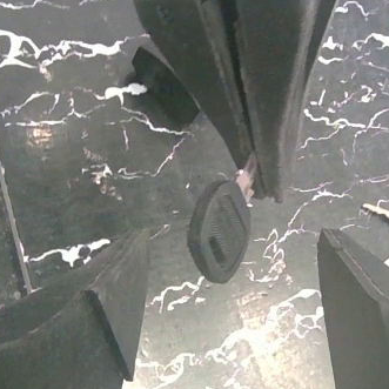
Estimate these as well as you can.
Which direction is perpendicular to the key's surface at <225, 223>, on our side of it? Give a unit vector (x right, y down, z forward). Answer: (0.78, 0.00, -0.63)
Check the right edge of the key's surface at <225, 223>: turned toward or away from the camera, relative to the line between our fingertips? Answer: away
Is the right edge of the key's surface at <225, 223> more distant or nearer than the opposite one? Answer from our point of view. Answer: more distant
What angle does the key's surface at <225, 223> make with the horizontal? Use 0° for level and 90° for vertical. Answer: 37 deg
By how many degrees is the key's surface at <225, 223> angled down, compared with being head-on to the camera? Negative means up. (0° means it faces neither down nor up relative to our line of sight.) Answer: 3
